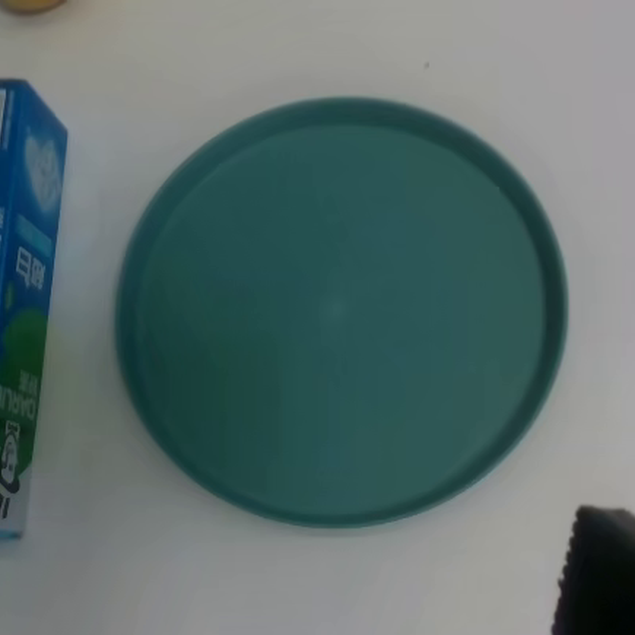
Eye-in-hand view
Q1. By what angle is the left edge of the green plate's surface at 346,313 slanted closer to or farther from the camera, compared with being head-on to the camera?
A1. 6 deg farther

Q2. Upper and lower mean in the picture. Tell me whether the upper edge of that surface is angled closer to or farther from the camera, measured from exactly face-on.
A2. Farther

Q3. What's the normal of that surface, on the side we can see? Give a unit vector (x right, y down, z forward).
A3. x=-0.13, y=-0.28, z=-0.95

